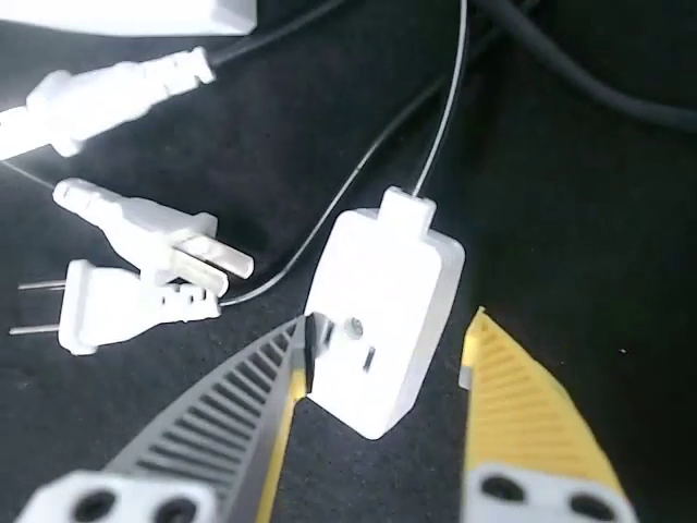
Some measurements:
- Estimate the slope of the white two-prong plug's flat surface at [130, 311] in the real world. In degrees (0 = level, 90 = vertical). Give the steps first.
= Normal (right, down, forward): x=-0.01, y=0.33, z=-0.94
Up: x=-0.06, y=0.32, z=-0.94
Result: 3°
